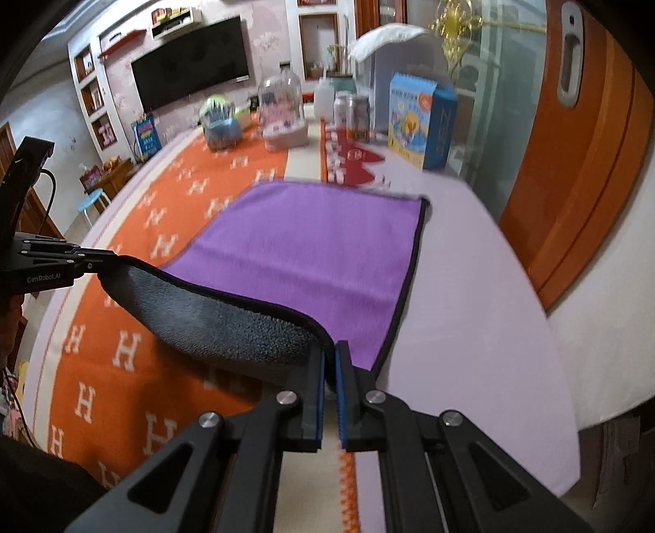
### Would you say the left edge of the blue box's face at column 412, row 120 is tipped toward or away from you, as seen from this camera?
away

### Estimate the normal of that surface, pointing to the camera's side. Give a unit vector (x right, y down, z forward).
[-0.92, 0.33, -0.22]

